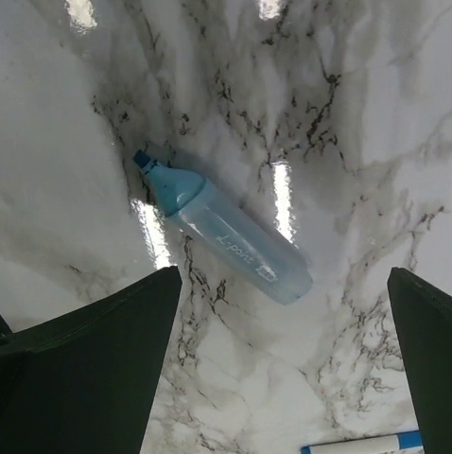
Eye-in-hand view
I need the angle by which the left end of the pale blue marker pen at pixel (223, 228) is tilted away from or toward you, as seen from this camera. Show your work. Ends: left (134, 155); right (305, 295)
Axis, right to left (right, down, forward): [-0.69, -0.58, -0.44]
Result: Toward me by 28 deg.
